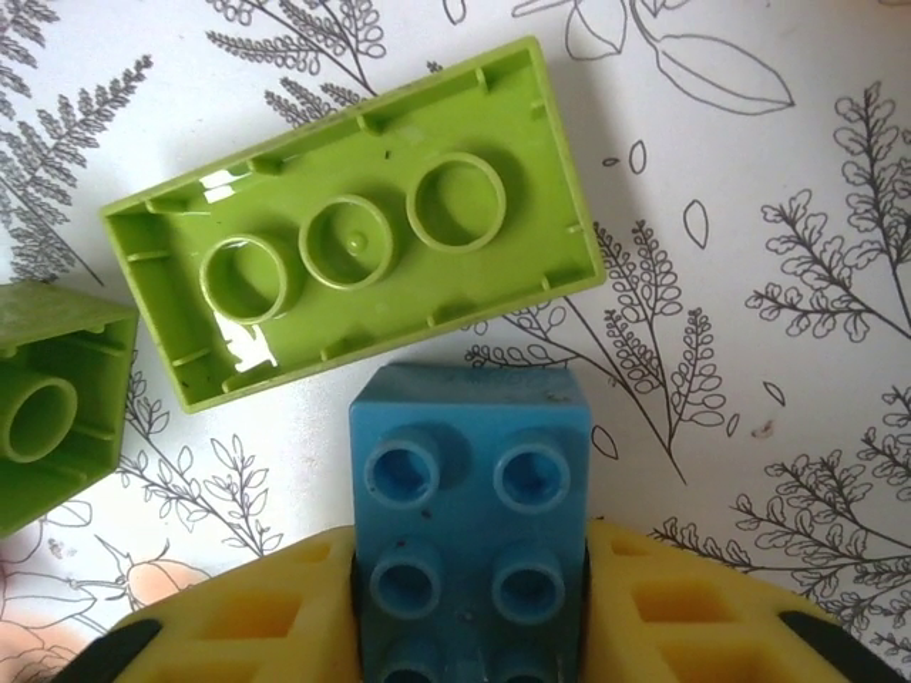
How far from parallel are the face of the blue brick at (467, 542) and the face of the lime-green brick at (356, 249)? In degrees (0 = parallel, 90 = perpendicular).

3°

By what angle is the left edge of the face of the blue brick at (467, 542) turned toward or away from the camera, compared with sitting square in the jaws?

4° away from the camera

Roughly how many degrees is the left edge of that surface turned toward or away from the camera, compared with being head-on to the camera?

3° away from the camera

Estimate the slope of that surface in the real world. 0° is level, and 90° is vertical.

3°

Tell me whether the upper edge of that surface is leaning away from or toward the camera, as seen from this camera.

Toward the camera

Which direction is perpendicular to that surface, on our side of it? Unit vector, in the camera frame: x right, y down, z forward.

x=-0.07, y=0.18, z=-0.98

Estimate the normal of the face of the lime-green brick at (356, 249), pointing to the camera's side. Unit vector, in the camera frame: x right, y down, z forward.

x=-0.12, y=0.16, z=-0.98

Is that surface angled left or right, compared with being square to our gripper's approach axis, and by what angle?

7° left

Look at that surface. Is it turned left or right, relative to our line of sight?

Left

